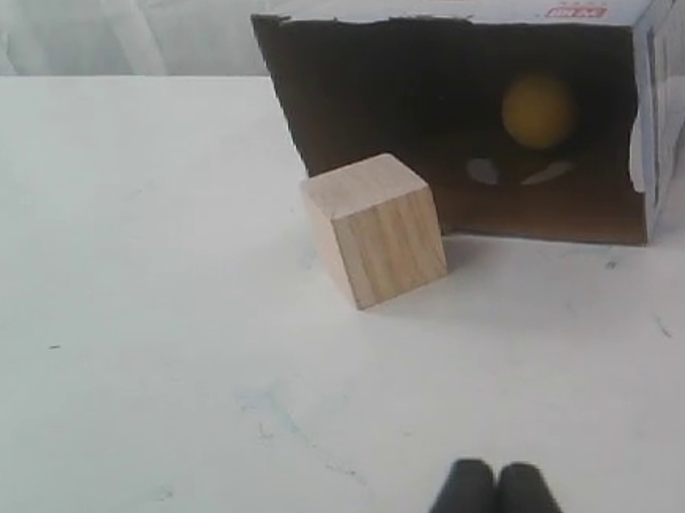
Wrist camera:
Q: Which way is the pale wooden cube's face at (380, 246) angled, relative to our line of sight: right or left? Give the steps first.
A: Normal (right, down, forward): (0.34, 0.40, -0.85)
Result: right
